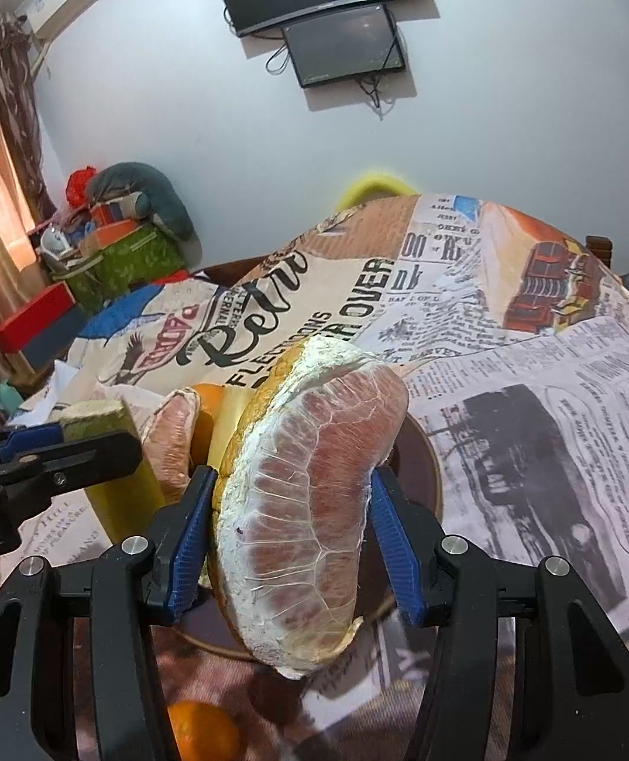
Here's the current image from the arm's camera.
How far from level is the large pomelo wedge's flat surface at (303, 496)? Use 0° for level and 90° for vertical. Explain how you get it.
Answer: Normal (right, down, forward): (0.45, -0.29, -0.84)
Up: (-0.20, -0.77, -0.60)
Result: 50 degrees
